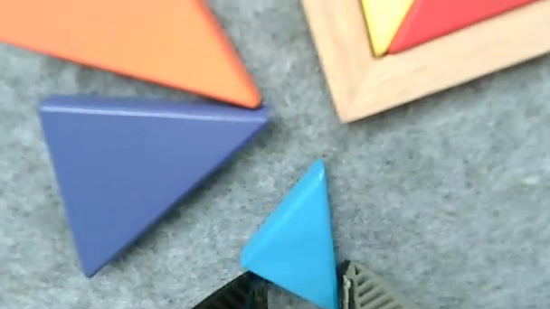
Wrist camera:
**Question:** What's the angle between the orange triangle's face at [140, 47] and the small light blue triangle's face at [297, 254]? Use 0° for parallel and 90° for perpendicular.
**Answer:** 2°.

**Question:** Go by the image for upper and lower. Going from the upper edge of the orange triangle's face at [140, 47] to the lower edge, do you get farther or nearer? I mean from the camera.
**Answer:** Farther.

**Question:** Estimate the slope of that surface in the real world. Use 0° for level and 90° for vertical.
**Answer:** 1°.

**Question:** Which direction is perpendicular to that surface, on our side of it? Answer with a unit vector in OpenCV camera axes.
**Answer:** x=-0.02, y=0.39, z=-0.92

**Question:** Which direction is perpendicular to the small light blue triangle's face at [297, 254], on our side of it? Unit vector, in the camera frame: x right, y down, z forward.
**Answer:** x=-0.01, y=0.41, z=-0.91

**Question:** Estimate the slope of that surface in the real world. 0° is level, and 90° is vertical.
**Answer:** 1°.

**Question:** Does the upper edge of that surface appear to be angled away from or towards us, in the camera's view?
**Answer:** Towards us.

